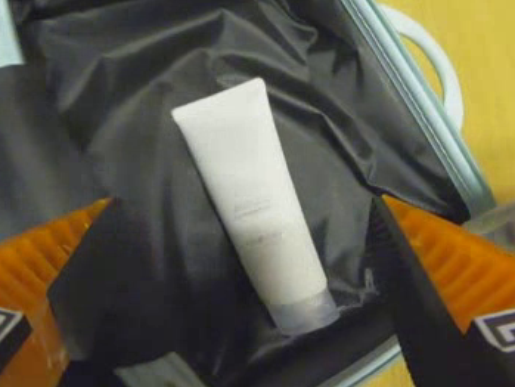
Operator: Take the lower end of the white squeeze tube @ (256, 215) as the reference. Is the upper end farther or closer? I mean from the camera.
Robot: Closer
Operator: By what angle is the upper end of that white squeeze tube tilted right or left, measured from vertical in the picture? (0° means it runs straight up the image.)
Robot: Left by 28°
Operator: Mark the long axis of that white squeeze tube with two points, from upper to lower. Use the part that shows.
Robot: (197, 99) and (320, 327)
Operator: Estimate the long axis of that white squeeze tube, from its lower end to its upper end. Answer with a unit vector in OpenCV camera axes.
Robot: [-0.41, -0.91, -0.08]
